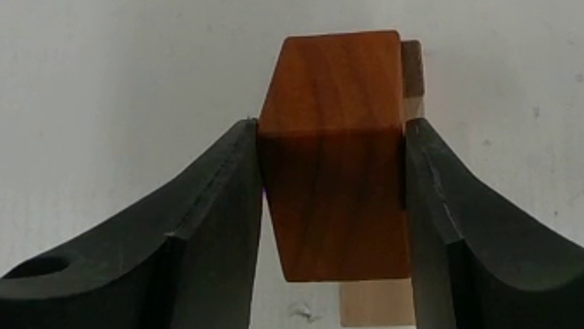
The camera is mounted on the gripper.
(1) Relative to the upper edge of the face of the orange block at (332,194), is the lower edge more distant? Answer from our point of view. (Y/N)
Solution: Y
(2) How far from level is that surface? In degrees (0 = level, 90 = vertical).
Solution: 40 degrees
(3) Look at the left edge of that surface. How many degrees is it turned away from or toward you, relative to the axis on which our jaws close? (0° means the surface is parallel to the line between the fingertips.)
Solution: 0 degrees
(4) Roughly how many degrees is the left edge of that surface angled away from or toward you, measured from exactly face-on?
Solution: Away from me by 2 degrees
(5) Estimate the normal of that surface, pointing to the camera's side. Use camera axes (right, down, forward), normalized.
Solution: (-0.08, 0.57, -0.82)
